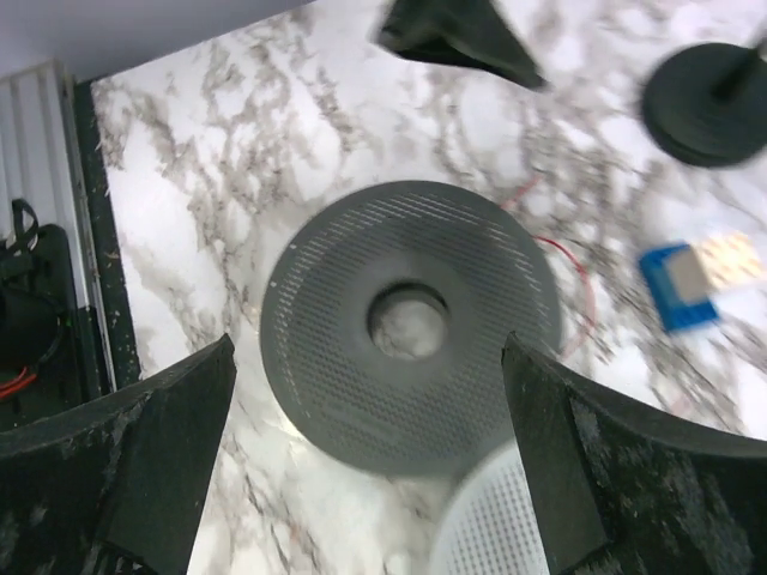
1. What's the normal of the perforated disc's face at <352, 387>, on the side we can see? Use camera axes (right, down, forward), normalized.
(-0.12, -0.27, -0.96)
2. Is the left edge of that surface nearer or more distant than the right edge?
more distant
